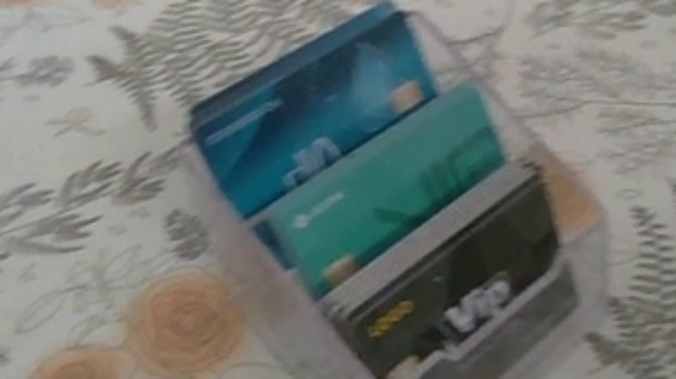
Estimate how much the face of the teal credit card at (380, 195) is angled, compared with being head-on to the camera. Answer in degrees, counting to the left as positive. -30
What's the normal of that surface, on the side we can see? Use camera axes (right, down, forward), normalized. x=0.46, y=-0.02, z=-0.89
